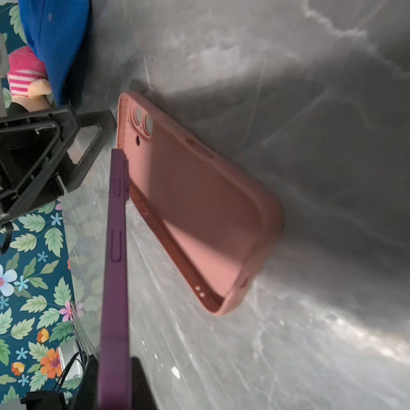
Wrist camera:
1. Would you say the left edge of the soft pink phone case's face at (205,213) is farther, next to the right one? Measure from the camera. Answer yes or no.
yes
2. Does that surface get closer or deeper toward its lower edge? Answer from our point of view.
deeper
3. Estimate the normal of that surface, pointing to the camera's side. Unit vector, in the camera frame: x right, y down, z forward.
[-0.76, 0.15, -0.63]
